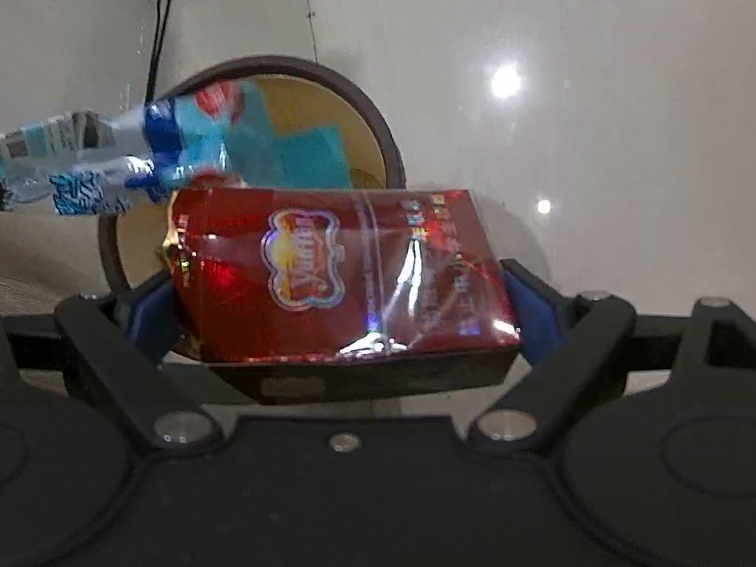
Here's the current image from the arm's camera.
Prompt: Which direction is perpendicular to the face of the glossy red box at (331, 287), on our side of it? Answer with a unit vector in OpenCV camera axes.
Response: x=0.10, y=-0.38, z=-0.92

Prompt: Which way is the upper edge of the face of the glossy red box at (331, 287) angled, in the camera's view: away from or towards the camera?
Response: away

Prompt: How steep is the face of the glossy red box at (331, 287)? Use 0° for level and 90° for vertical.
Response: 19°

